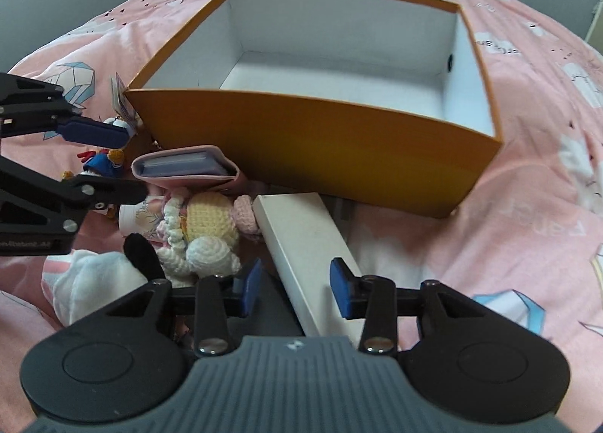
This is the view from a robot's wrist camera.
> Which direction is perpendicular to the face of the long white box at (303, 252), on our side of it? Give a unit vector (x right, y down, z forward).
x=0.37, y=-0.57, z=-0.74
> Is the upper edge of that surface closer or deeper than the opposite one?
Deeper.
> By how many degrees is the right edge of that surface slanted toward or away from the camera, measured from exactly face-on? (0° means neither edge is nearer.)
25 deg away from the camera.
